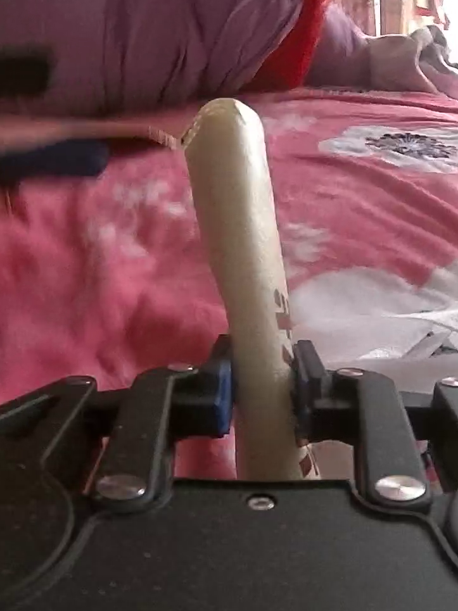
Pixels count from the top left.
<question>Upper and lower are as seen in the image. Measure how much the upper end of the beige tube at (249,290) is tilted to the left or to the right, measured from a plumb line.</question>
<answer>left by 7 degrees</answer>
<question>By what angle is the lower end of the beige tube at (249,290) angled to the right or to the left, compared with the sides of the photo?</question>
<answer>right by 8 degrees</answer>
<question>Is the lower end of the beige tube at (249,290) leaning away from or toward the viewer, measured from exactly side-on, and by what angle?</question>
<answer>away by 2 degrees</answer>
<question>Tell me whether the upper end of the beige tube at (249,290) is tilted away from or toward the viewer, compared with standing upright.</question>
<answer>away</answer>
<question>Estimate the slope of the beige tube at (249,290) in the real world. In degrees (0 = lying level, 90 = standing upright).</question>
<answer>59 degrees</answer>
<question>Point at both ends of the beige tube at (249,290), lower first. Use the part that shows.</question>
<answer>(279,481) and (222,98)</answer>
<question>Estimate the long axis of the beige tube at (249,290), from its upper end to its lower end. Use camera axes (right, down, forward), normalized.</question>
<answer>[0.14, 0.99, 0.06]</answer>
